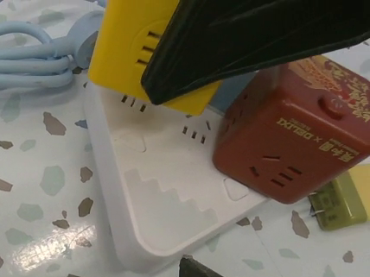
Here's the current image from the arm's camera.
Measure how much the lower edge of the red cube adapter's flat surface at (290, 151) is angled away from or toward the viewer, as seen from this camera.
42 deg away
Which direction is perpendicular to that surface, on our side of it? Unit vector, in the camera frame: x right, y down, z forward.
[-0.23, 0.64, -0.73]
